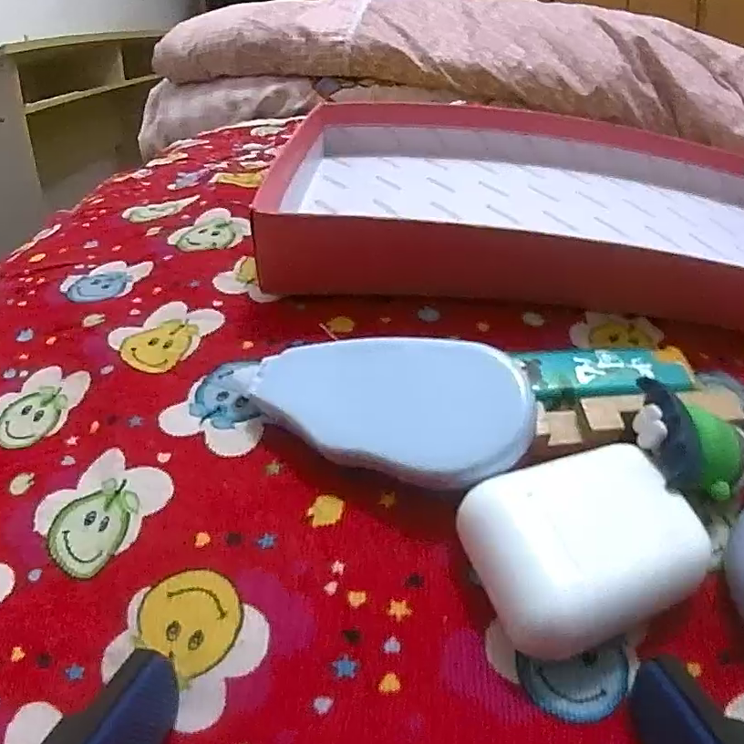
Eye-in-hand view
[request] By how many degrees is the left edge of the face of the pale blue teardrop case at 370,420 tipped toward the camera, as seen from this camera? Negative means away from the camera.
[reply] -11
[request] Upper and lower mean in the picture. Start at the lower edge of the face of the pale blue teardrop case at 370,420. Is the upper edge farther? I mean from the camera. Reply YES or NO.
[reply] YES
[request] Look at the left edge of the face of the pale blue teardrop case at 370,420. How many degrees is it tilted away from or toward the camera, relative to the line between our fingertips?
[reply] 7 degrees away
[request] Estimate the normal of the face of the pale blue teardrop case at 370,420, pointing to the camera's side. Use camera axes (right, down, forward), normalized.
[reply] (-0.15, -0.69, -0.71)
